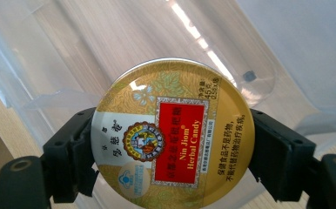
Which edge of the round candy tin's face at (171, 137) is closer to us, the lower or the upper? Upper.
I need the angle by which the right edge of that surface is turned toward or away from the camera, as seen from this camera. Away by 2°.
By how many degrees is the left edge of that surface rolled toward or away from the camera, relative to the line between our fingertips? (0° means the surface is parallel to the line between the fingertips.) Away by 4°.
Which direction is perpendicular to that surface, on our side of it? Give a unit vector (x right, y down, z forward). x=0.02, y=0.17, z=-0.99
